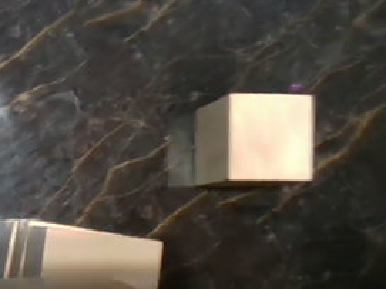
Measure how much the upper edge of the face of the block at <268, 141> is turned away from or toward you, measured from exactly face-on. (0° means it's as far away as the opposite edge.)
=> 7° away from me.
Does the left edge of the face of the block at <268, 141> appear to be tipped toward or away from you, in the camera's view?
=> Toward me.
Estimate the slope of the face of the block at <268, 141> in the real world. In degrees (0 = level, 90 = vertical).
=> 1°.
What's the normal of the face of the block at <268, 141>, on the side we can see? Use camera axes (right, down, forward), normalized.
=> [0.39, -0.11, -0.91]
